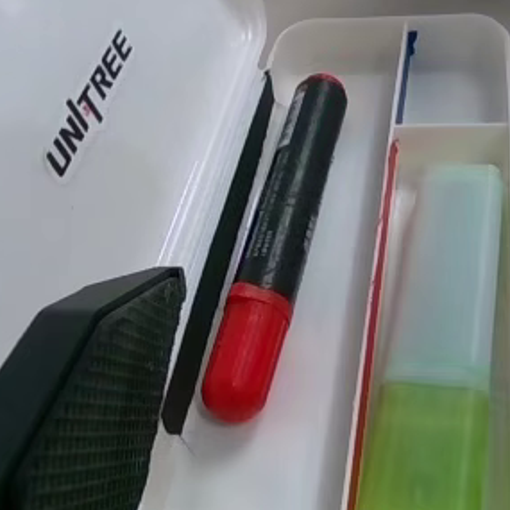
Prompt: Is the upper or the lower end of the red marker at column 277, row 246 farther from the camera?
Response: Upper.

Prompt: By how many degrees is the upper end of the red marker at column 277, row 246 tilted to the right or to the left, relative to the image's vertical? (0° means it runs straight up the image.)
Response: 16 degrees right.

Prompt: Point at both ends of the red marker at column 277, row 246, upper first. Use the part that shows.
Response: column 326, row 74 and column 227, row 421

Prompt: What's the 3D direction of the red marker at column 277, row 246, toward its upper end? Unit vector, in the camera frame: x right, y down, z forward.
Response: x=0.24, y=-0.79, z=0.56

